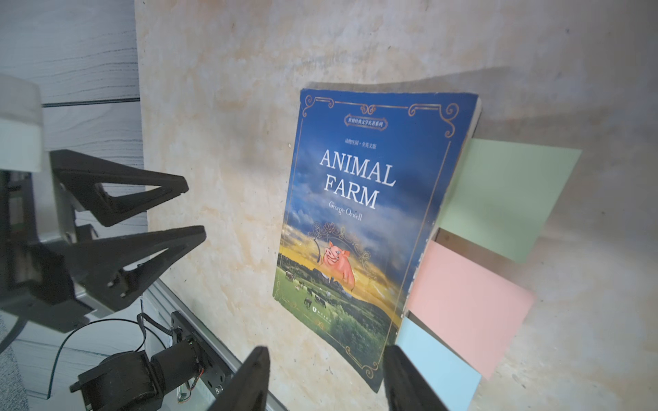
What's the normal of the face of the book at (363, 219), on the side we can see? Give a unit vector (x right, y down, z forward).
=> x=-0.62, y=0.10, z=-0.77
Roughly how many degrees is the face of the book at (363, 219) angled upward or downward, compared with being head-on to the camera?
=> 10 degrees downward
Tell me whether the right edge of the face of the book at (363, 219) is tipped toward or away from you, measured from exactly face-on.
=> Toward me
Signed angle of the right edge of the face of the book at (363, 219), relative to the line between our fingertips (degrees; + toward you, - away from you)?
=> 39
